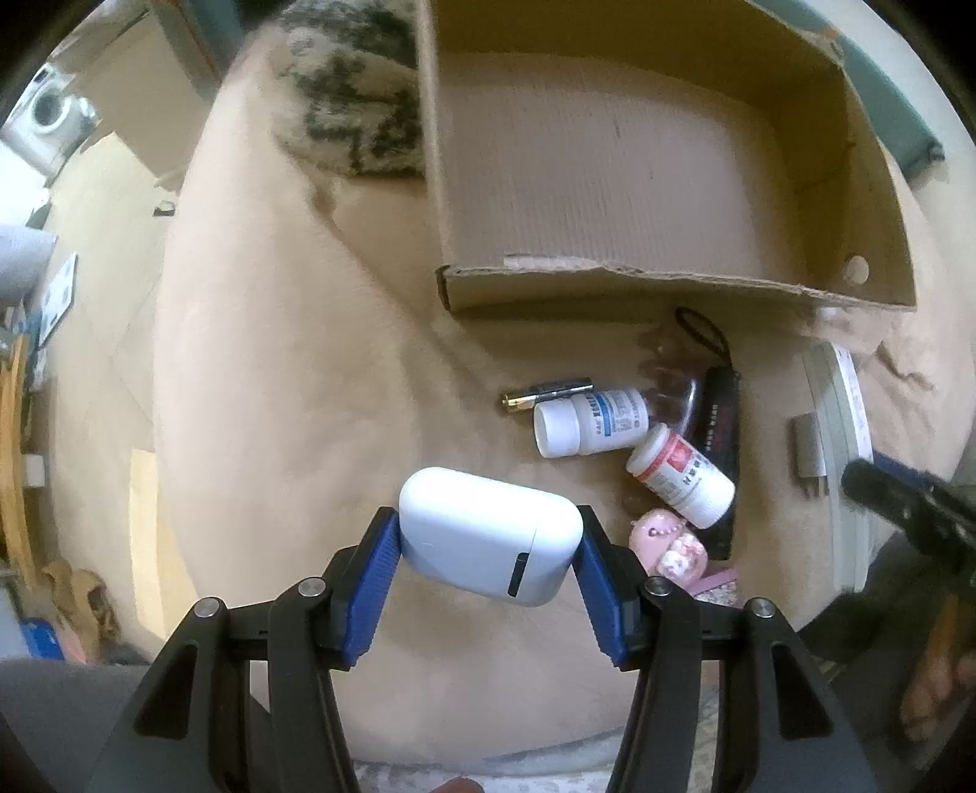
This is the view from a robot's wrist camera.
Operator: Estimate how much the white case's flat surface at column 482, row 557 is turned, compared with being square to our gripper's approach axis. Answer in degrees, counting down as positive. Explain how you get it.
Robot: Normal (right, down, forward): x=-0.21, y=0.33, z=-0.92
Fingers: x=-0.02, y=-0.22, z=0.98
Result: 7
